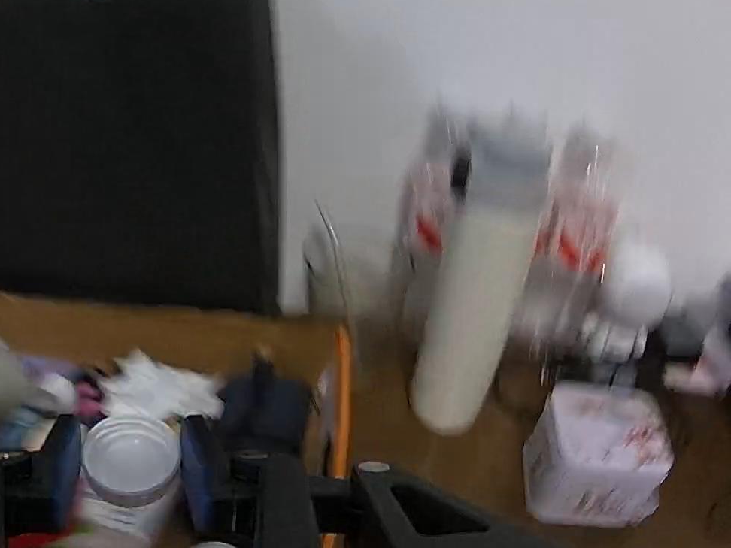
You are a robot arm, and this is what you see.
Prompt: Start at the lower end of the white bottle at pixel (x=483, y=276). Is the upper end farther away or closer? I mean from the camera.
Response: closer

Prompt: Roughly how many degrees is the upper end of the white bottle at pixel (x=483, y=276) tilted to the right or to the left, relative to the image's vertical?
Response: to the right by 15°

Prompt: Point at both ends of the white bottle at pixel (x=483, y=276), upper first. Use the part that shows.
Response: (x=516, y=118) and (x=431, y=430)

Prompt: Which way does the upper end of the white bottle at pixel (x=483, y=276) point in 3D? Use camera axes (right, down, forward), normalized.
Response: (0.13, -0.82, -0.56)

